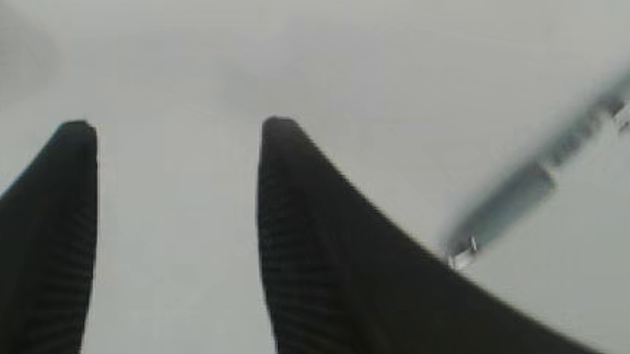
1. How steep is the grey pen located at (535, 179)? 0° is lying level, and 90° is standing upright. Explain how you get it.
Ends: right (629, 94); left (445, 260)
Axis, left to right (right, down, forward): (0.73, -0.67, -0.13)
Up: (0.12, 0.29, -0.95)
Result: 0°
